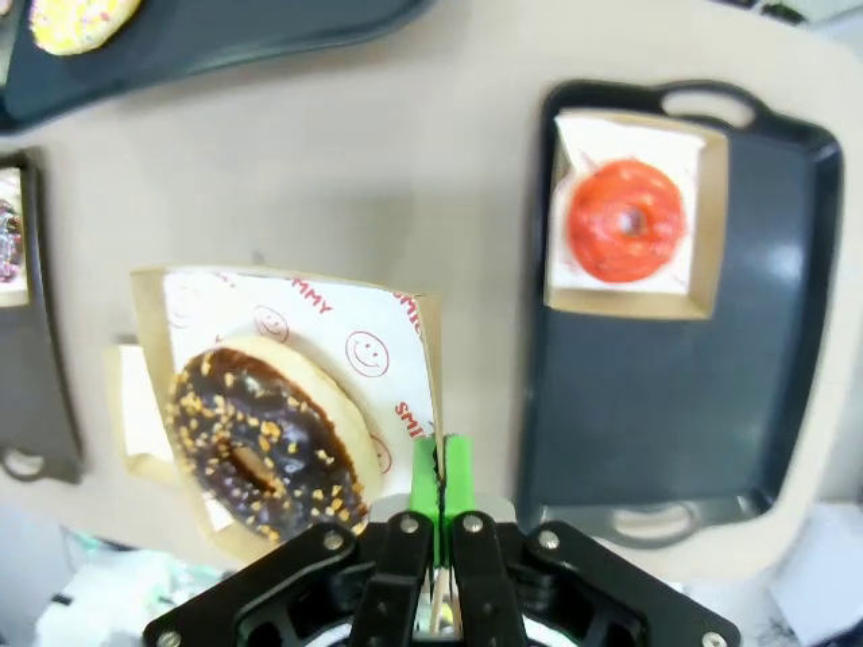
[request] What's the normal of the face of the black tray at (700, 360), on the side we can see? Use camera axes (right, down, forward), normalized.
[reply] x=-0.06, y=0.26, z=-0.96
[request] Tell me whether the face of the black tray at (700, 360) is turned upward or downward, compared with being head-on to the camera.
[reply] down
